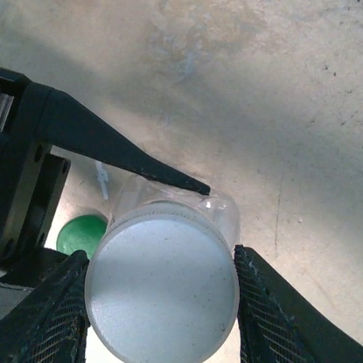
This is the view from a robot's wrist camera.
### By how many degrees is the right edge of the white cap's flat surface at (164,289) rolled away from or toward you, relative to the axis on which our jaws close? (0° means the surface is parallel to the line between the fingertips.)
0 degrees

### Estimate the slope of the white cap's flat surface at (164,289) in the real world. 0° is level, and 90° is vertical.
4 degrees

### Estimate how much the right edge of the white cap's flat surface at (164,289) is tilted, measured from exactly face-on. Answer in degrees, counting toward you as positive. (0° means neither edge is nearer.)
0

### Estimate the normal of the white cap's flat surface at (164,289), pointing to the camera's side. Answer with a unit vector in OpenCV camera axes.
(0.05, -0.01, -1.00)

